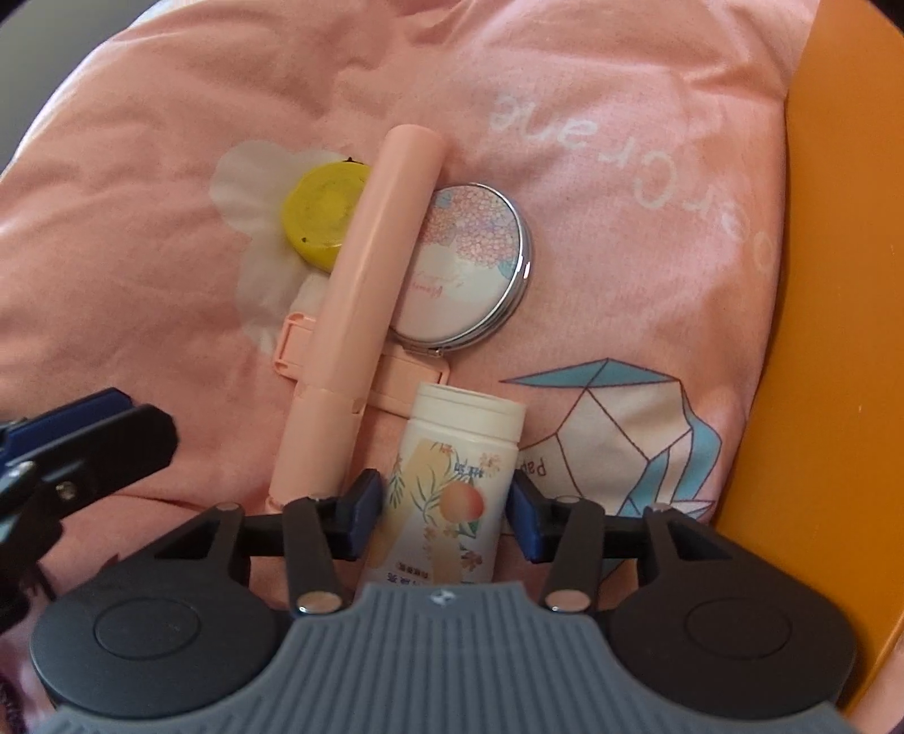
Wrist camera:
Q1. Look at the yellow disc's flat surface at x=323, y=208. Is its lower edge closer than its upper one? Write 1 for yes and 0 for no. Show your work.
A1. Normal (right, down, forward): x=-0.05, y=-0.13, z=-0.99
Result: 1

